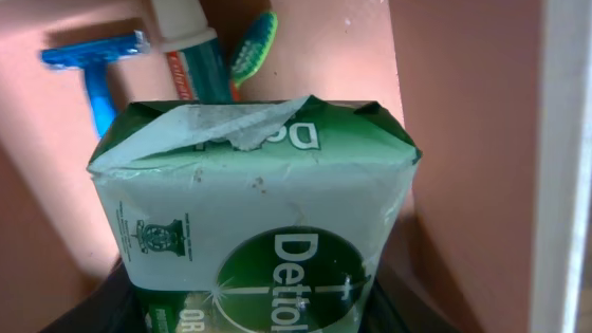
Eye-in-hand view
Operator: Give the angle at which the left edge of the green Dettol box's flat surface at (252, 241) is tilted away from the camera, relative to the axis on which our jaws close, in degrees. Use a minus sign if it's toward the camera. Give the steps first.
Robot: Normal (right, down, forward): x=0.12, y=0.46, z=-0.88
Line between the fingertips: x=0.99, y=0.00, z=0.11
Result: -2
